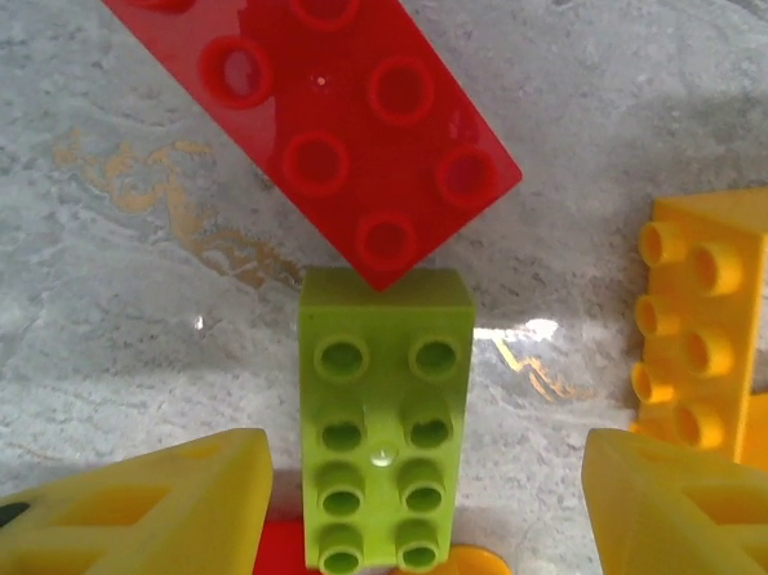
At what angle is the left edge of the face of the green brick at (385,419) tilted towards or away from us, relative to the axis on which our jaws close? towards by 7°
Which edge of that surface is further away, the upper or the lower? lower
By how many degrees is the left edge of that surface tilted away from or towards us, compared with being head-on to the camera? towards by 4°
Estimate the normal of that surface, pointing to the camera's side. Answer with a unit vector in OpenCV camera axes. [0.05, 0.38, -0.92]
